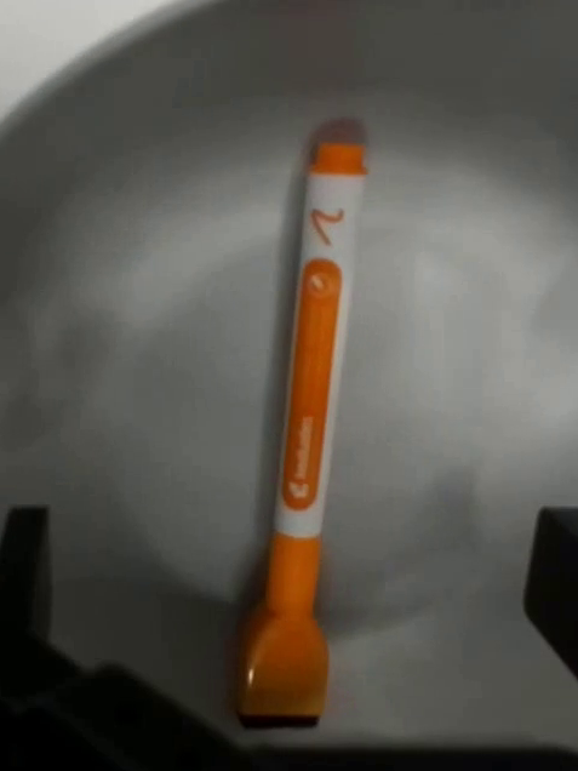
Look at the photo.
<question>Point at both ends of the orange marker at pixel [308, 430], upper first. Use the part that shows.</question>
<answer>[341, 121] and [275, 732]</answer>
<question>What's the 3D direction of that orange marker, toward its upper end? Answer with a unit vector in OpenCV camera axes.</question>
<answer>x=0.09, y=-0.98, z=-0.16</answer>
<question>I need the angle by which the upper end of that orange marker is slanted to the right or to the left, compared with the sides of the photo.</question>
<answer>6° right.</answer>
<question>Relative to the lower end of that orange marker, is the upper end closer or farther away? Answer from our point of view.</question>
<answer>Closer.</answer>
